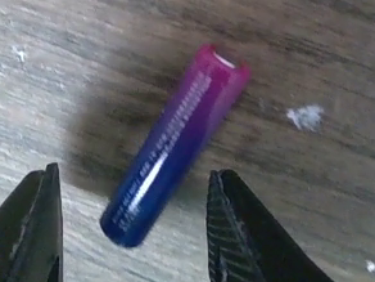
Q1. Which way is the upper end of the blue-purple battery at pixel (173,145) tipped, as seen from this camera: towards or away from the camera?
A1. towards the camera

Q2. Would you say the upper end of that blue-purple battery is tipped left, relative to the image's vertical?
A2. no

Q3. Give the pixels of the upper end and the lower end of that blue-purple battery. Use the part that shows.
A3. (230,56) and (112,240)

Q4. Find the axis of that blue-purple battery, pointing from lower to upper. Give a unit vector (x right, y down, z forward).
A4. x=0.51, y=-0.76, z=-0.39

